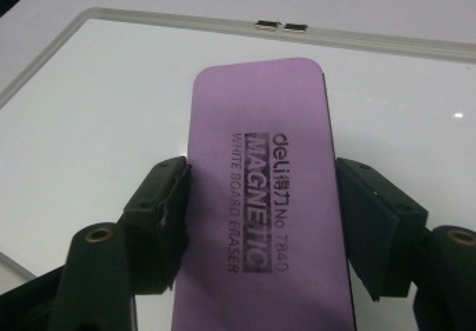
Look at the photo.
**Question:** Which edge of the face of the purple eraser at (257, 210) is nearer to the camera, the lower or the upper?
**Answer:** Lower

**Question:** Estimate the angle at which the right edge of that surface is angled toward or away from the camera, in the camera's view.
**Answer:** 5 degrees toward

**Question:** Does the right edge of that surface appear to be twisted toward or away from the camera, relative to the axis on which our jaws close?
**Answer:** Toward

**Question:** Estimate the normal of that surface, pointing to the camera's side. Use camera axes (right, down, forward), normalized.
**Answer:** [-0.14, -0.34, -0.93]

